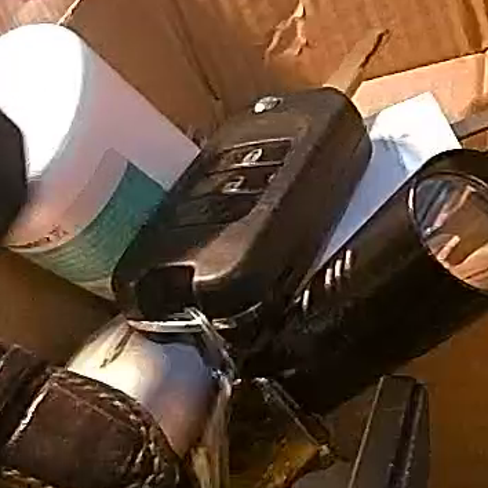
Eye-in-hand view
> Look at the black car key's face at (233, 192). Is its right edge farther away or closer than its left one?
closer
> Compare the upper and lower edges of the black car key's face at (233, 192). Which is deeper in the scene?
upper
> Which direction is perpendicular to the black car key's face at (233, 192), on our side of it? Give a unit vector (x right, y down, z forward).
x=-0.39, y=-0.75, z=-0.53
